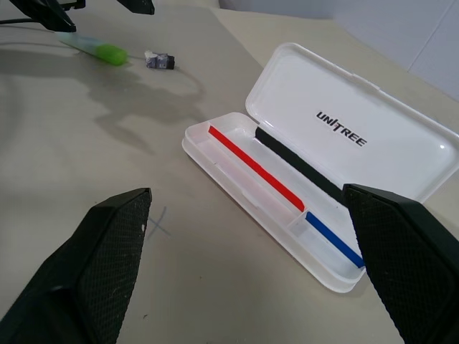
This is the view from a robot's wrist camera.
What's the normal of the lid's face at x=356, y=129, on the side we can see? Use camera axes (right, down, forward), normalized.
(-0.53, 0.08, -0.84)
